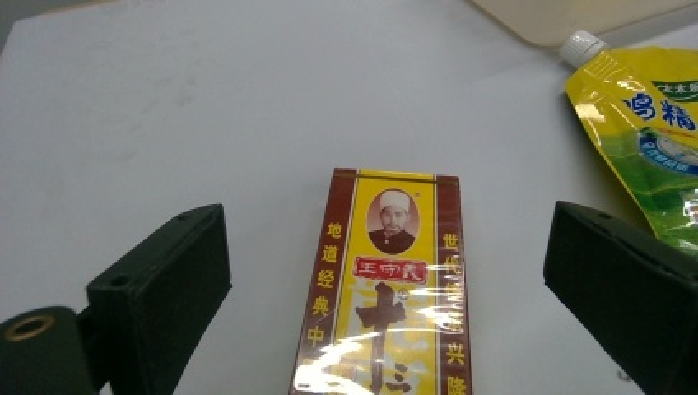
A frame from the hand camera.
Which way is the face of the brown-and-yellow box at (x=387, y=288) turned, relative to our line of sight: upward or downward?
Up.

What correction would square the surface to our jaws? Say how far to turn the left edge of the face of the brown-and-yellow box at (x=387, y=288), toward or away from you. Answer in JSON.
{"turn": "toward", "degrees": 1}

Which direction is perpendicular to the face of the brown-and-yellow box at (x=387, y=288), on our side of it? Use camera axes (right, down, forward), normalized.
x=-0.02, y=-0.60, z=-0.80

